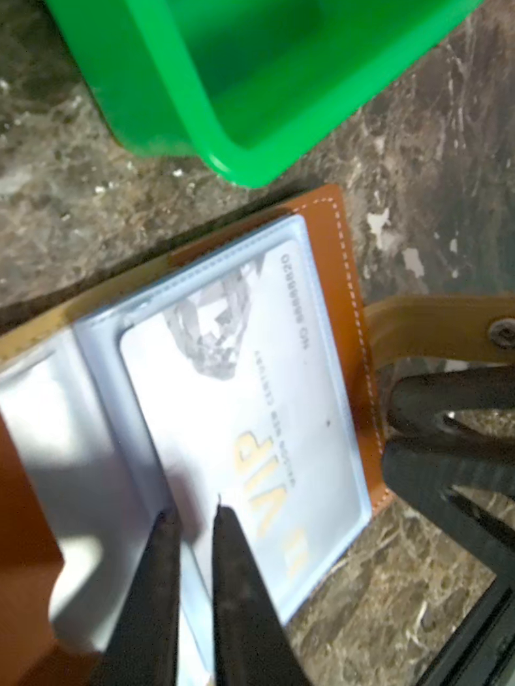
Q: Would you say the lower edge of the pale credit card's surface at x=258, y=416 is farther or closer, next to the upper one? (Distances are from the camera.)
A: Farther.
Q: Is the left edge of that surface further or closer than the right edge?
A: Closer.
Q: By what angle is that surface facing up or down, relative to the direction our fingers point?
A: 23° up.
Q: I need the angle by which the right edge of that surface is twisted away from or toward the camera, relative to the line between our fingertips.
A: 32° away from the camera.
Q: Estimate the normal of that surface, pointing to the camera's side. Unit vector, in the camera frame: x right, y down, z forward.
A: x=0.66, y=0.15, z=-0.74
